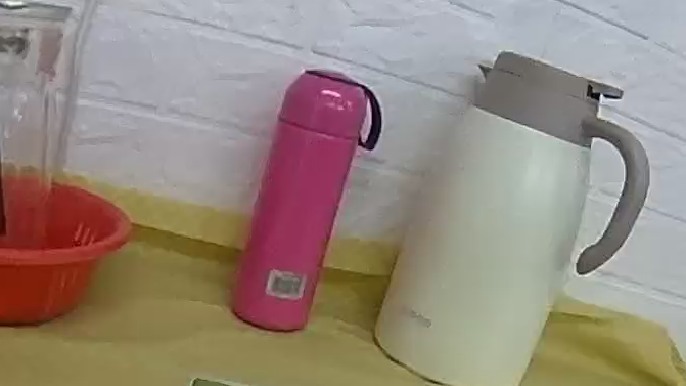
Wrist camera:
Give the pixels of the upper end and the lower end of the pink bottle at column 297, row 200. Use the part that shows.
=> column 339, row 74 and column 258, row 326
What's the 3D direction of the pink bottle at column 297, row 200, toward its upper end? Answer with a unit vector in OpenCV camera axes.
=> [0.31, -0.94, -0.13]
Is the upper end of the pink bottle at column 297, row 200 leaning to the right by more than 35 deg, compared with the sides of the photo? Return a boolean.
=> False
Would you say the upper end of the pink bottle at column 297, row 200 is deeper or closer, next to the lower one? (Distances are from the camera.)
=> Closer.
